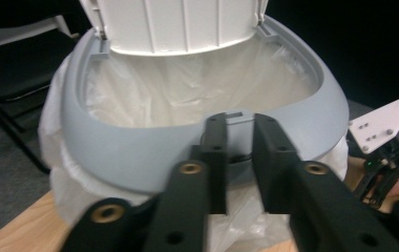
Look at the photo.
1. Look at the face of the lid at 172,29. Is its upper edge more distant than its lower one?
no
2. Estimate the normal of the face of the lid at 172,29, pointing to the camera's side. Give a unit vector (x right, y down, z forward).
x=0.21, y=0.60, z=-0.77
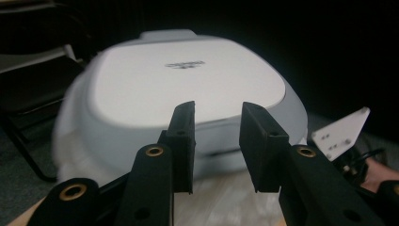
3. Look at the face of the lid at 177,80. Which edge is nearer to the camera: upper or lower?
the lower edge
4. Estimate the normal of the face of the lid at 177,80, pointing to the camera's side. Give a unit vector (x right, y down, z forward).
x=0.04, y=-0.74, z=-0.67
